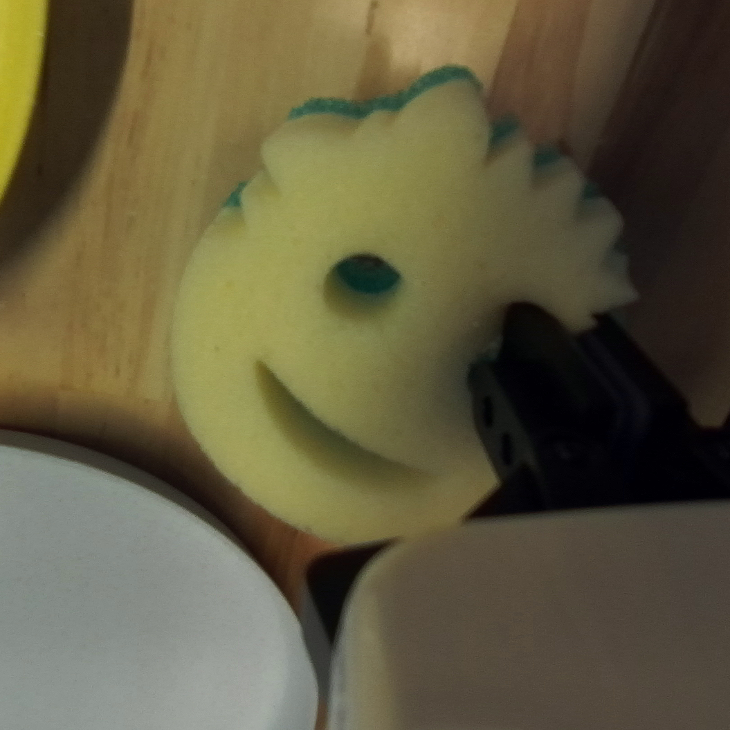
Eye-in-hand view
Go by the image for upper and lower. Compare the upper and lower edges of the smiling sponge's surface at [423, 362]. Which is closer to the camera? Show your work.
Normal (right, down, forward): [0.07, 0.42, -0.91]
Result: upper

